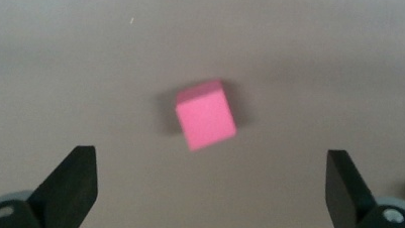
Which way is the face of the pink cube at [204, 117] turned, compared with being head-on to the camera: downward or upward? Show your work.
Normal (right, down, forward): x=0.01, y=0.31, z=-0.95
Result: down
